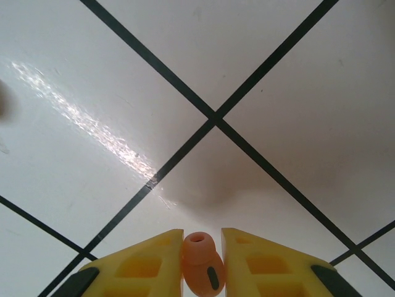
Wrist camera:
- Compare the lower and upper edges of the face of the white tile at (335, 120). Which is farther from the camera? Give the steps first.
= Normal (right, down, forward): [-0.03, 0.36, -0.93]
Result: Lower.
